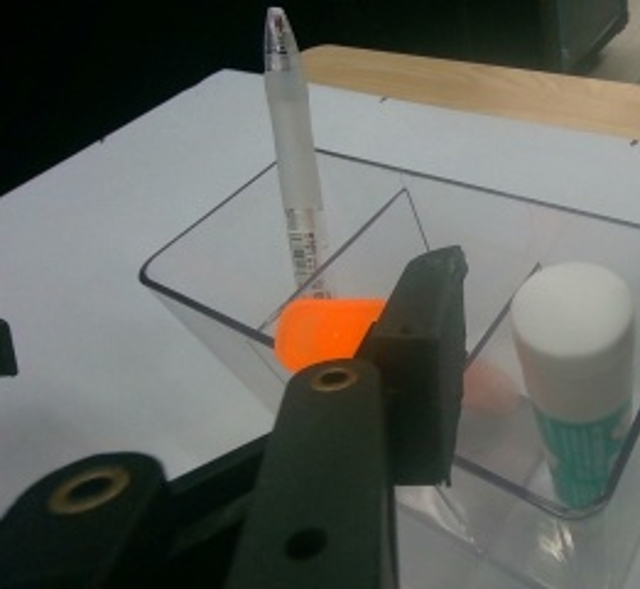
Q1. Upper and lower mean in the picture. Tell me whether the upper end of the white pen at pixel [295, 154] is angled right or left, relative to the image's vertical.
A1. left

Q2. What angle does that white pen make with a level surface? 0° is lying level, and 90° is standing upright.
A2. 63°

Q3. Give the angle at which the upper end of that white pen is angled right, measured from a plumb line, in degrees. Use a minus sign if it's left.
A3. 20

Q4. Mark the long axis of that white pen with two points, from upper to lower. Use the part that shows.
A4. [274, 8] and [313, 282]

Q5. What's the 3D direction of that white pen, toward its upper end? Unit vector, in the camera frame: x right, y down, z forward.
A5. (-0.12, -0.93, -0.34)

